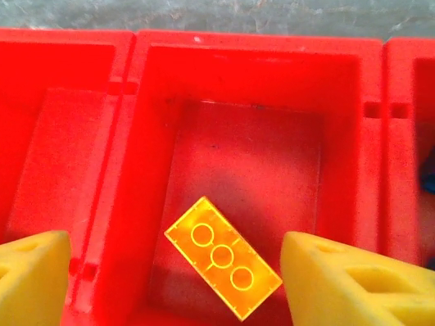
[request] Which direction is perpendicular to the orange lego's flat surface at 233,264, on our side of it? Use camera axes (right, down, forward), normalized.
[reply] x=-0.02, y=-0.10, z=-0.99
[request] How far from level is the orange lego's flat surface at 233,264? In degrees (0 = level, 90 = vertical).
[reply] 7 degrees.
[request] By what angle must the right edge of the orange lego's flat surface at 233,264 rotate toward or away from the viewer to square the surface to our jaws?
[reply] Turn it away from the viewer by 8 degrees.
